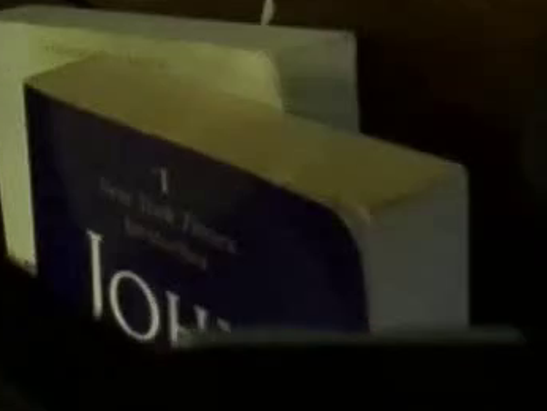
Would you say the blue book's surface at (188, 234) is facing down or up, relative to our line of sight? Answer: down
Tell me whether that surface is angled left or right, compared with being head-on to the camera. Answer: left
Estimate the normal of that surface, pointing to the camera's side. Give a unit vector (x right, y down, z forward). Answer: [-0.70, 0.28, -0.66]
